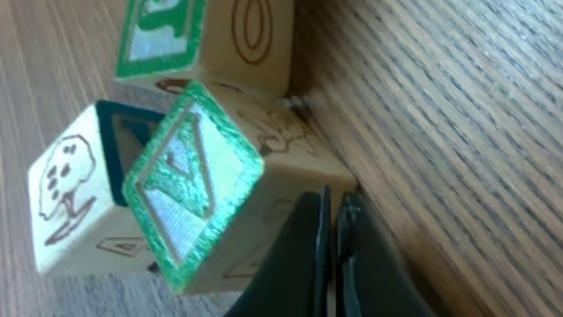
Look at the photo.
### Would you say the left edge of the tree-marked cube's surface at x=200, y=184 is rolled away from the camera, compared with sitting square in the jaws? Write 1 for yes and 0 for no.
1

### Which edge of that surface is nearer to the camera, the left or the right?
Right

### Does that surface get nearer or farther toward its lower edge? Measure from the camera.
Nearer

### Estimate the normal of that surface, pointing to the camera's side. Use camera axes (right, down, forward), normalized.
x=-0.64, y=-0.12, z=-0.76

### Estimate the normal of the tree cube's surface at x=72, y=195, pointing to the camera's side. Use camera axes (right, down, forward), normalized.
x=-0.65, y=-0.11, z=-0.75

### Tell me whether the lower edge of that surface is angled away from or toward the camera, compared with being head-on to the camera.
Toward

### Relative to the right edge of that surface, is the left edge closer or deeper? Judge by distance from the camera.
Deeper

